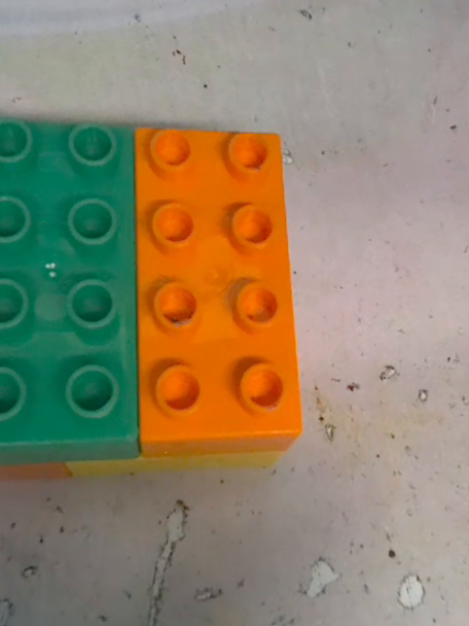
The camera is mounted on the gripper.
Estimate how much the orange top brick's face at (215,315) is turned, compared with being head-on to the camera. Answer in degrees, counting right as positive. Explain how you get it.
Normal (right, down, forward): (0.06, -0.34, -0.94)
Result: 2

